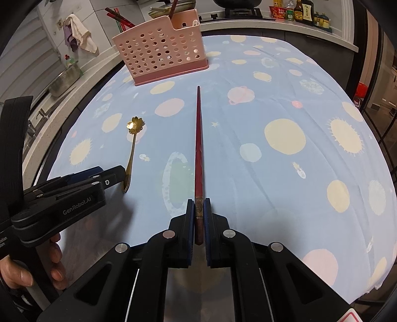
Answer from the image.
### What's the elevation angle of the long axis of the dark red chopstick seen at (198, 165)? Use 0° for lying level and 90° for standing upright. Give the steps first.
Ends: upper (198, 86); lower (199, 244)
Axis, lower to upper (right, down, forward): [0.00, -0.78, 0.62]
Up: [-0.21, -0.54, -0.82]
Result: 5 deg

